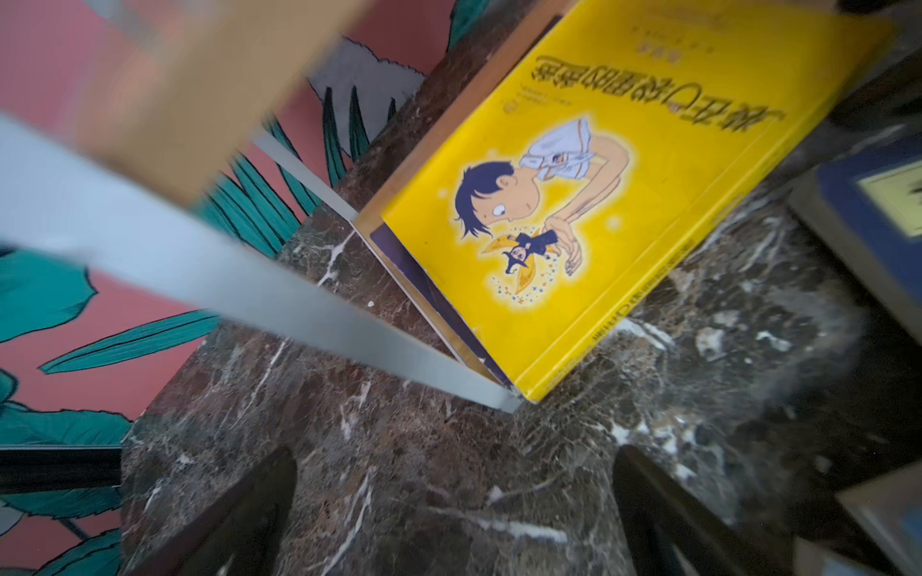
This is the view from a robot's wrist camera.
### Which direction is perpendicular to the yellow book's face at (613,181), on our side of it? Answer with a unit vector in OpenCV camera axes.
x=-0.39, y=-0.33, z=-0.86

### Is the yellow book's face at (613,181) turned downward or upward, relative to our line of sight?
Up.

